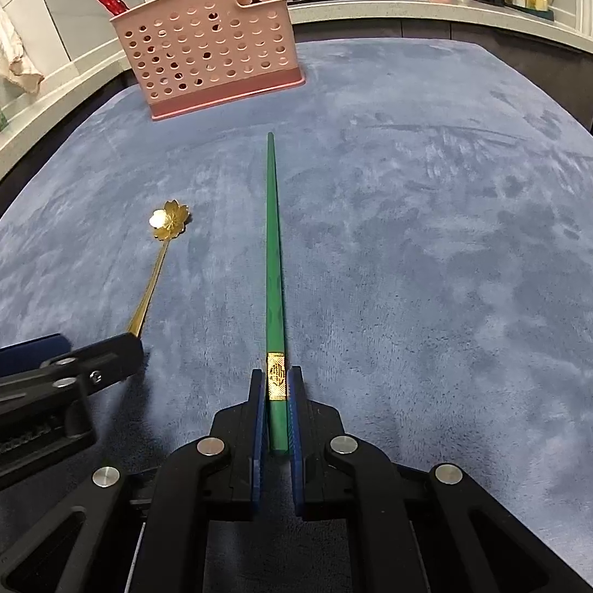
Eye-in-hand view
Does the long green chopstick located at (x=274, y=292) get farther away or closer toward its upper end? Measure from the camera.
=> Farther away.
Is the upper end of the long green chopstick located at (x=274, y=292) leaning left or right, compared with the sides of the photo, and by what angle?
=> Left by 1 degree.
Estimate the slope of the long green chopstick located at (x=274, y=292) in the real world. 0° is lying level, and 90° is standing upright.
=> 2 degrees.
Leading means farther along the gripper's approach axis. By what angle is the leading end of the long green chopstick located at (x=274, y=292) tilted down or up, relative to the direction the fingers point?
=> Up by 37 degrees.
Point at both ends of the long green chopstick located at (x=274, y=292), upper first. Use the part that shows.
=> (x=270, y=132) and (x=278, y=452)
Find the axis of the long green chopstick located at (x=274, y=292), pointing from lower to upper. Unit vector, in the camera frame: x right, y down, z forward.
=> (-0.06, -0.79, 0.61)
